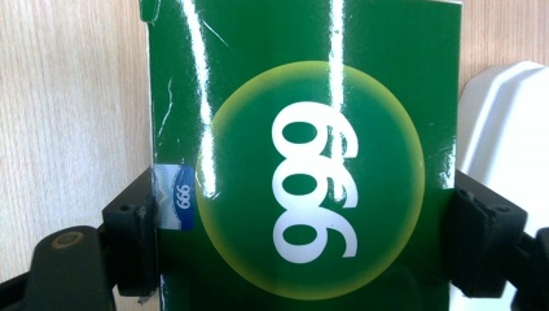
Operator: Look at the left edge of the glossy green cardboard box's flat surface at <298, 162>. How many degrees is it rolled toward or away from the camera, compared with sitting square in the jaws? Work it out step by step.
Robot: Normal (right, down, forward): (0.05, 0.11, -0.99)
Line between the fingertips: (1.00, 0.01, 0.01)
Result: 3° toward
